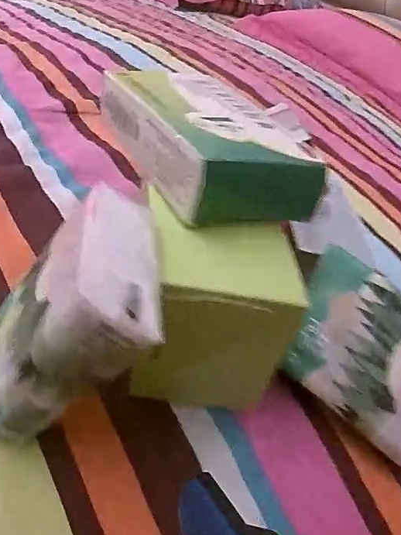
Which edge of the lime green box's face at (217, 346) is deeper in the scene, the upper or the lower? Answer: the lower edge
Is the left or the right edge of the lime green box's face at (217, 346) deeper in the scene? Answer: the right edge
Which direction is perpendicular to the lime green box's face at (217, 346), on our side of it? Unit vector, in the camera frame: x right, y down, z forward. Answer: x=0.13, y=0.64, z=-0.76
